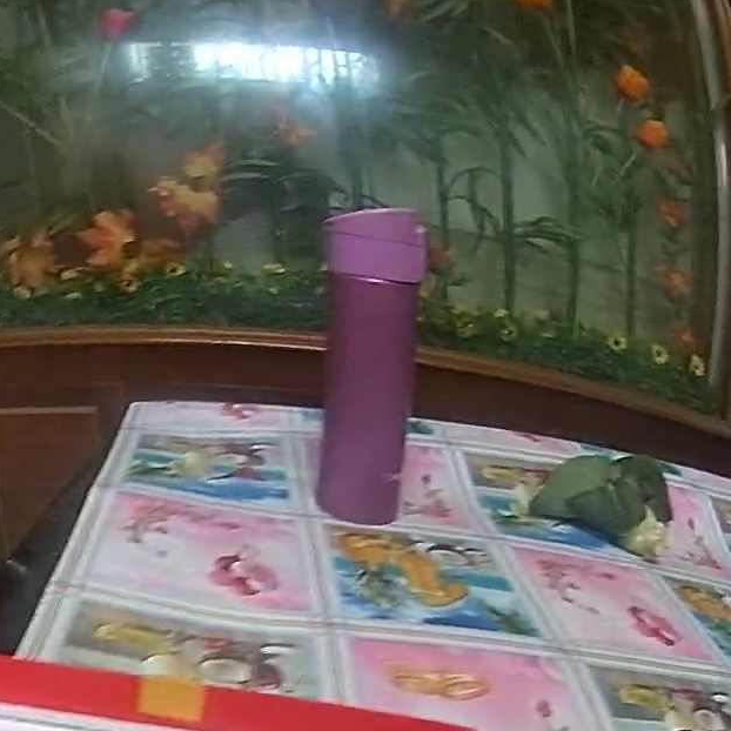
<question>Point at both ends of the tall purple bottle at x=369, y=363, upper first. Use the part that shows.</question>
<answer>x=373, y=204 and x=354, y=522</answer>
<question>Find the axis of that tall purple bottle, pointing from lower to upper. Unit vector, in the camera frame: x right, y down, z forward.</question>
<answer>[0.11, -0.98, -0.18]</answer>
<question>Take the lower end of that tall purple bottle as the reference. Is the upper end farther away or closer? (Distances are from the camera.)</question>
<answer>Closer.</answer>
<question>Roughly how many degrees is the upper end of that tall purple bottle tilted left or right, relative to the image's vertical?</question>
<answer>Right by 3°.</answer>
